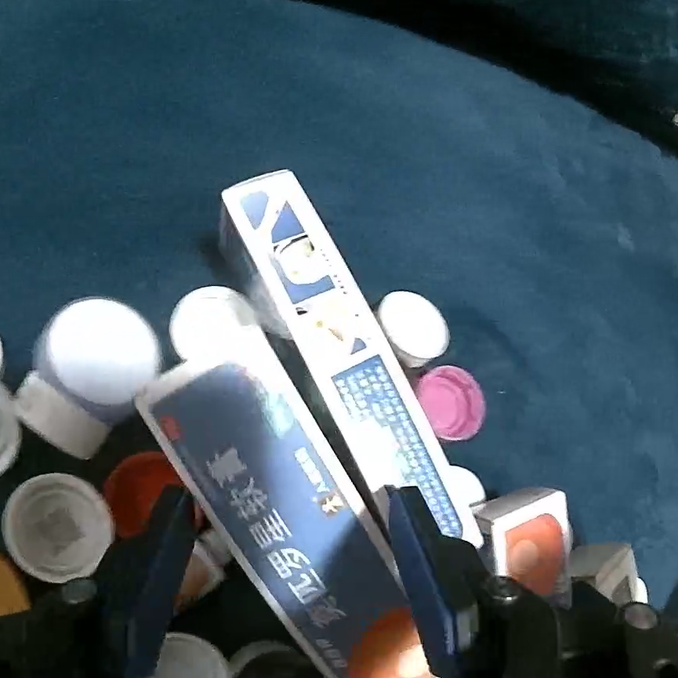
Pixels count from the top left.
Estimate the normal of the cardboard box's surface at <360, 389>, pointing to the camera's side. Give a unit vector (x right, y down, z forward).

[0.39, -0.37, -0.84]

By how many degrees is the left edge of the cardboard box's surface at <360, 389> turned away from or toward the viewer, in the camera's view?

Toward the viewer by 26 degrees

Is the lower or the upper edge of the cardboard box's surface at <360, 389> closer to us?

The lower edge

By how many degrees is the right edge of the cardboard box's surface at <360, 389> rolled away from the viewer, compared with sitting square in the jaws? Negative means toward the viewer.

17

